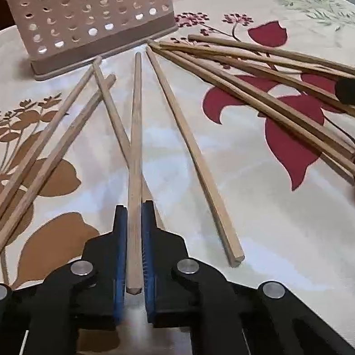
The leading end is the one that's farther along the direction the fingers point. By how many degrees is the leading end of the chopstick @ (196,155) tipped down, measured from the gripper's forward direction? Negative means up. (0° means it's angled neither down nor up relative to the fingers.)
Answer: -27
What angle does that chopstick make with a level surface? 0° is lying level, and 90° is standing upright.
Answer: 1 degree
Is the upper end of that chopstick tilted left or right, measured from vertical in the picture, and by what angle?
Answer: 23 degrees left
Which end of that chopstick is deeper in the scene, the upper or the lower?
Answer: The upper end
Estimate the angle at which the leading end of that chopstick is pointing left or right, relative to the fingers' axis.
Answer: 8 degrees left
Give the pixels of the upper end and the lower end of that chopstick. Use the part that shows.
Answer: (147,48) and (238,265)
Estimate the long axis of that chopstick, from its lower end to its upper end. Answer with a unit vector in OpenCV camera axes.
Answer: (-0.25, -0.75, 0.61)
